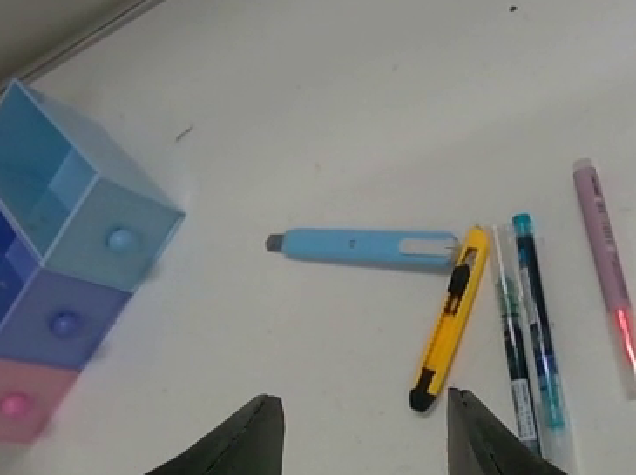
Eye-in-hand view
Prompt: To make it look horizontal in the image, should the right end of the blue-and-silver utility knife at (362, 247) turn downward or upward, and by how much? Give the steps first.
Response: Ends: right (458, 254); left (265, 240)
Result: Turn it 4° up.

